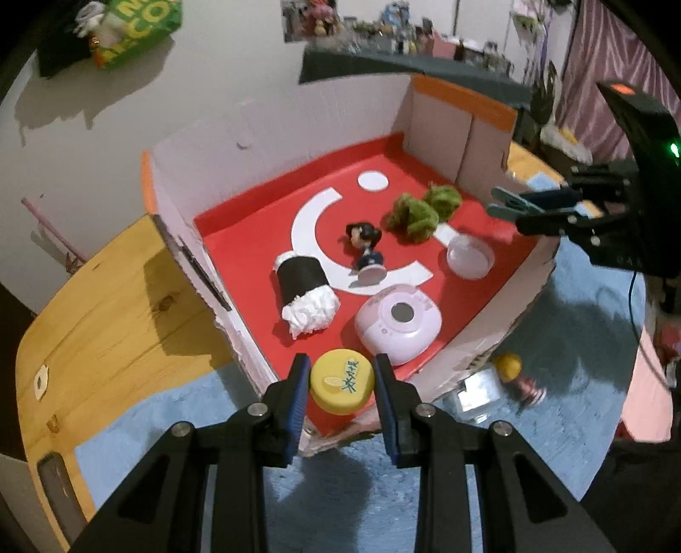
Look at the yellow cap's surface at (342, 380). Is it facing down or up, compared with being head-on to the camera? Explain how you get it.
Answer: Normal (right, down, forward): (0.00, -0.68, -0.73)
Result: Up.
